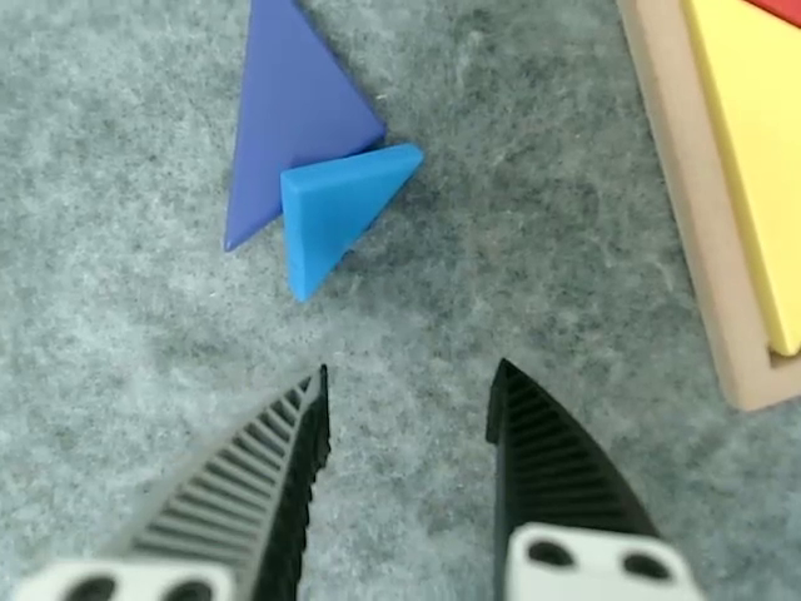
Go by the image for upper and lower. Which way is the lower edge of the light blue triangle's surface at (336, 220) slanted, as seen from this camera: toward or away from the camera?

Away from the camera.

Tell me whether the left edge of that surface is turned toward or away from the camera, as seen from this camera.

Toward the camera.

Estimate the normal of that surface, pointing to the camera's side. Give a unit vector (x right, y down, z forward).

(0.50, 0.57, -0.65)

